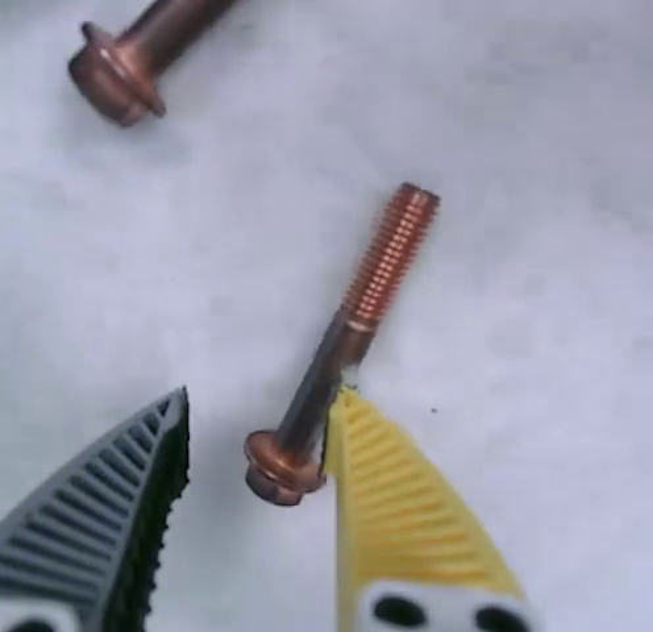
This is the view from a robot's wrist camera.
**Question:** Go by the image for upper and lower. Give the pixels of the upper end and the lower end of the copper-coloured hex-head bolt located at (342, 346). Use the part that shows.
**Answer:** (425, 190) and (263, 498)

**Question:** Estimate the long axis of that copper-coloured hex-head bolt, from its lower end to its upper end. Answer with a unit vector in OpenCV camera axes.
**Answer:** x=0.43, y=-0.86, z=-0.27

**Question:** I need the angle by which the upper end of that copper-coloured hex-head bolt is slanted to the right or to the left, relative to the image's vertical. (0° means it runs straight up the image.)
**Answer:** right by 28°

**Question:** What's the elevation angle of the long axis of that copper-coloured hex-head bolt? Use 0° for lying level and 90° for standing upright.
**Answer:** 3°

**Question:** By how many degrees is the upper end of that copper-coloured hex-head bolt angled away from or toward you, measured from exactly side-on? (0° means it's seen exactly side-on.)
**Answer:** toward by 19°

